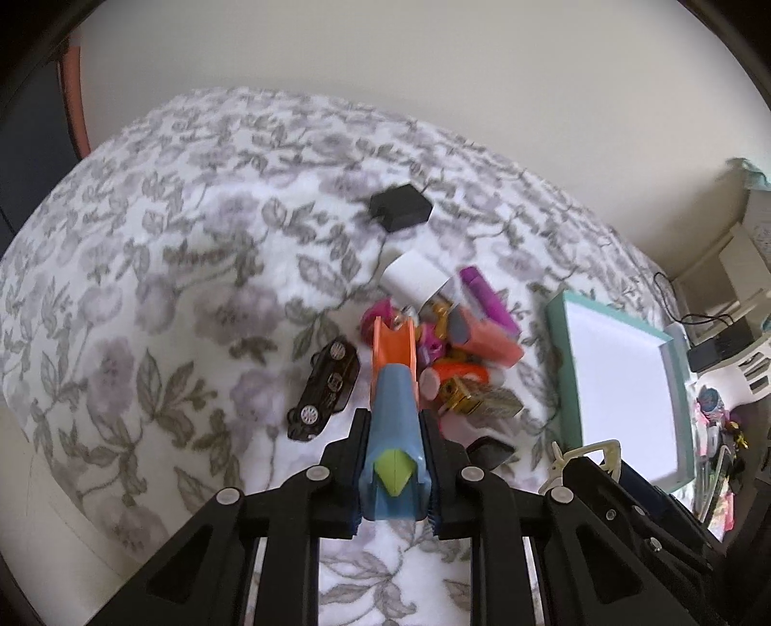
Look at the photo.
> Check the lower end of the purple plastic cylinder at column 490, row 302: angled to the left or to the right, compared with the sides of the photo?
right
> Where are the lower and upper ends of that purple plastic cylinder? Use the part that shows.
column 517, row 337 and column 463, row 268
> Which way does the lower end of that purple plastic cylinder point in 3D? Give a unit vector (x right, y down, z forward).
[0.55, 0.77, -0.31]
